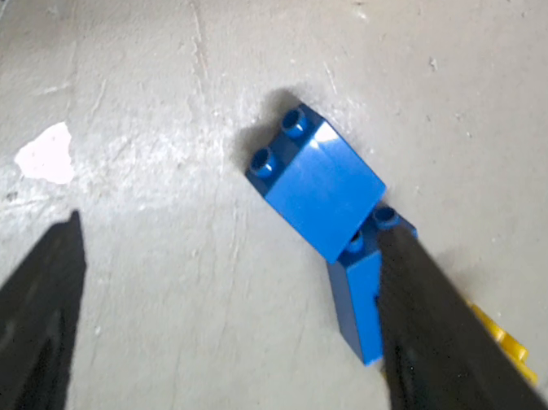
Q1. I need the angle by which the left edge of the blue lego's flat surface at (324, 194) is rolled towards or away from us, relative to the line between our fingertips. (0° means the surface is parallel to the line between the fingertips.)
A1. 20° towards

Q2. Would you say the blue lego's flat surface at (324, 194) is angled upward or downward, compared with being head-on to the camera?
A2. down

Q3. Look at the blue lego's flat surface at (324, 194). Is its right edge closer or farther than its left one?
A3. farther

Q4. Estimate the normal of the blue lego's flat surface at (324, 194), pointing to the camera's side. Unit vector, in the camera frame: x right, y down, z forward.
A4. x=0.43, y=0.44, z=-0.79

